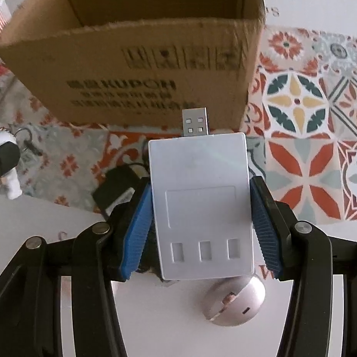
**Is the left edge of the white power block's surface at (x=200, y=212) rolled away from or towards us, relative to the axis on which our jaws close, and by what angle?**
3° away

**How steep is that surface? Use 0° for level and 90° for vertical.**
15°

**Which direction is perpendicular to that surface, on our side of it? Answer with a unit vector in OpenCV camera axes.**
[-0.15, 0.05, -0.99]

